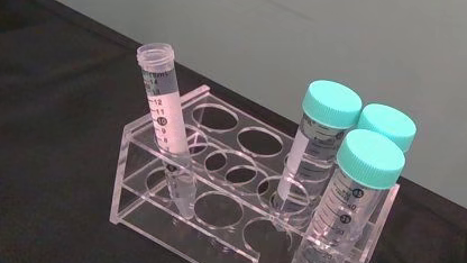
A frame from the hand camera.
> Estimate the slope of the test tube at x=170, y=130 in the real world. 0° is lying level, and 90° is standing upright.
69°
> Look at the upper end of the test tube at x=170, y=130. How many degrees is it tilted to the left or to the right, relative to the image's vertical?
to the left by 12°
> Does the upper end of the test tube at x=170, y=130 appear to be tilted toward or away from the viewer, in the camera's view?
toward the viewer
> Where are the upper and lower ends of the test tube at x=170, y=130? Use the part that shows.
x=152, y=43 and x=189, y=218
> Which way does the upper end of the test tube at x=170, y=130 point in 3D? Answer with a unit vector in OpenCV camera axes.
(-0.12, -0.84, -0.54)
